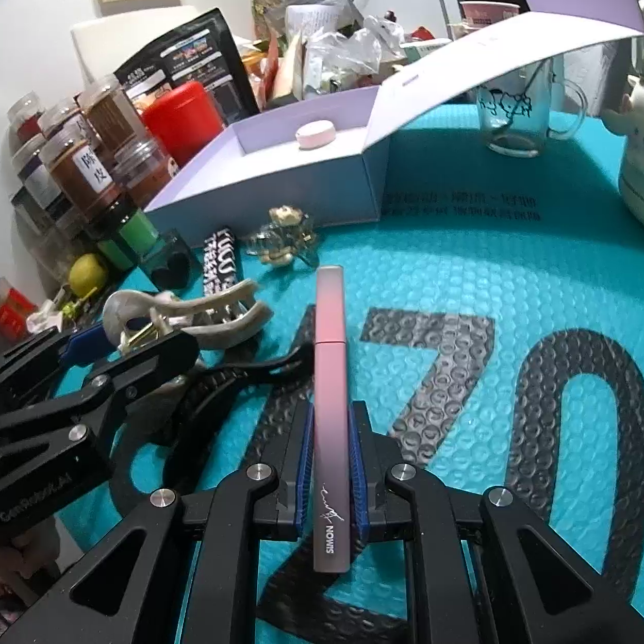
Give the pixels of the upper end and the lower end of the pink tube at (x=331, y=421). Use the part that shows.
(x=331, y=265) and (x=331, y=574)
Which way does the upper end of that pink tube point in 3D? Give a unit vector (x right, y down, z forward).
x=0.01, y=-0.83, z=0.56
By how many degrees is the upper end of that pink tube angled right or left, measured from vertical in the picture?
0°
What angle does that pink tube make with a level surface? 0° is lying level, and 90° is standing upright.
3°
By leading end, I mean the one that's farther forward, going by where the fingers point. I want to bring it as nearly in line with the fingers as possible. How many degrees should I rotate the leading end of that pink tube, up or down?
Turn it down by 42°
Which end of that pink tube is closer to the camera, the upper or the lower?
The lower end
